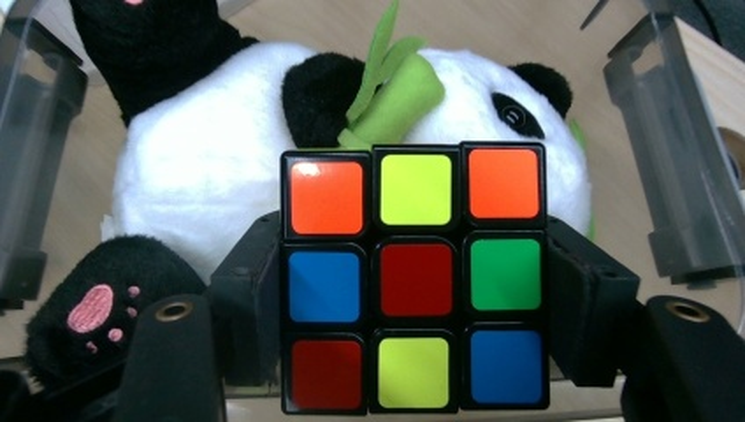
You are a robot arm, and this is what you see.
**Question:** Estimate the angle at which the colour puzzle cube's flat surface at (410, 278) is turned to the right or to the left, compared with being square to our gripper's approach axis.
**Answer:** To the left by 1°.

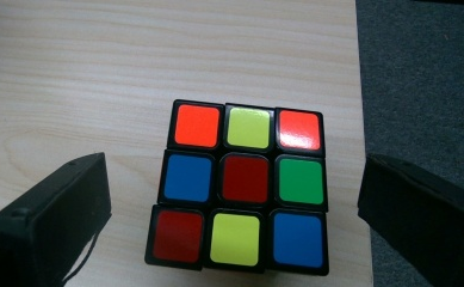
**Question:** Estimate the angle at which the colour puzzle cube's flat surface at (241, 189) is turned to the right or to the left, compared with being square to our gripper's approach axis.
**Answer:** To the right by 4°.

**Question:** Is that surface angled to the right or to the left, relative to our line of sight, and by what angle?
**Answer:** To the right by 10°.

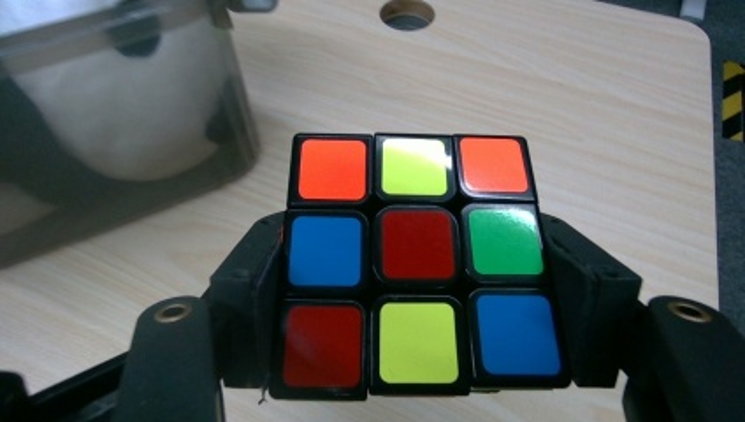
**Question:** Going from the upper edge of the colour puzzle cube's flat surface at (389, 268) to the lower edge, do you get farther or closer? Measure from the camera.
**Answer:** Closer.

